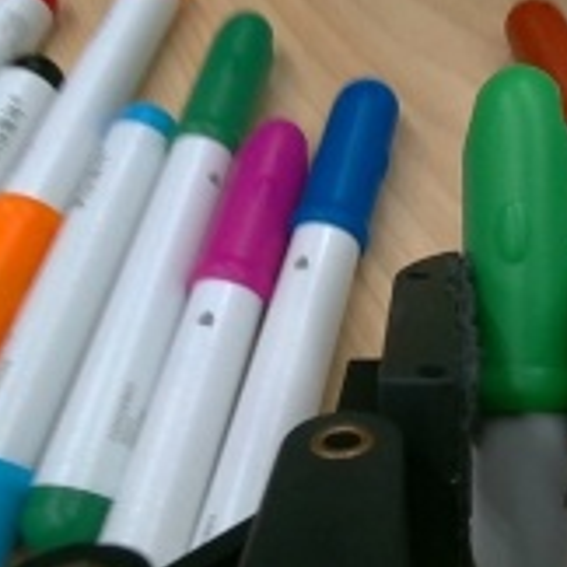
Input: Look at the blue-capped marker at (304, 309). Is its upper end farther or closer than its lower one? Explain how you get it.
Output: Ends: upper (382, 83); lower (221, 552)
Axis, lower to upper (right, down, forward): (0.30, -0.84, 0.45)
Result: farther
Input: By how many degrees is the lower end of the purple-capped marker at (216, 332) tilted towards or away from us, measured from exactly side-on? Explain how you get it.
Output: Ends: lower (139, 565); upper (286, 121)
Axis, upper to lower (right, down, forward): (-0.24, 0.86, -0.46)
Result: 24 degrees towards
